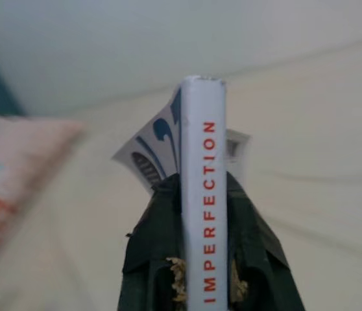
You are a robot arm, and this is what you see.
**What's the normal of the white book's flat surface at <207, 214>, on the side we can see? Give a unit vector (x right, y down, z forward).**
[0.19, -0.09, -0.98]

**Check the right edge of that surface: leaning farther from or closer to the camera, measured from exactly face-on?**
farther

